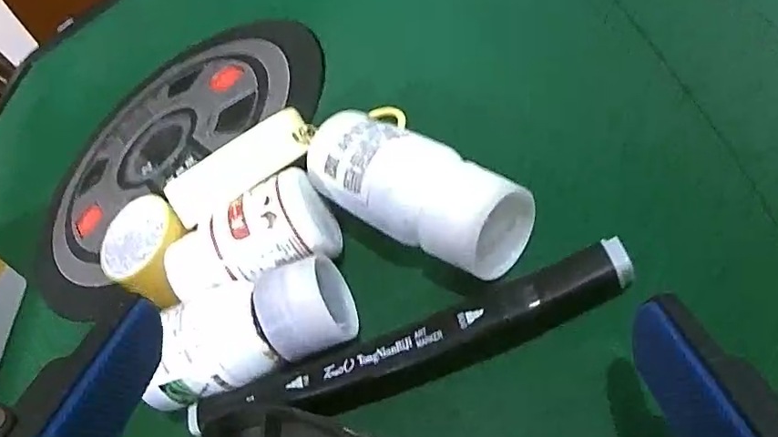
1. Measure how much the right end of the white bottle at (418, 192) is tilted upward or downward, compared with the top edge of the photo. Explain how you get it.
Ends: right (525, 246); left (313, 137)
Result: 27 degrees down
